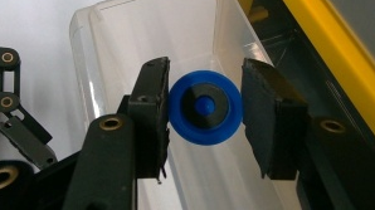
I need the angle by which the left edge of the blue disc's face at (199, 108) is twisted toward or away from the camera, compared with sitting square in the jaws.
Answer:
1° away
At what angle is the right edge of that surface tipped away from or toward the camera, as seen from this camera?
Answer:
3° away
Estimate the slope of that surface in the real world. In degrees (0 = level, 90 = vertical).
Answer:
8°
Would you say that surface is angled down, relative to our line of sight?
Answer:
No
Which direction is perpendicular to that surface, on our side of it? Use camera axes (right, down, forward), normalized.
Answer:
[0.02, -0.20, -0.98]
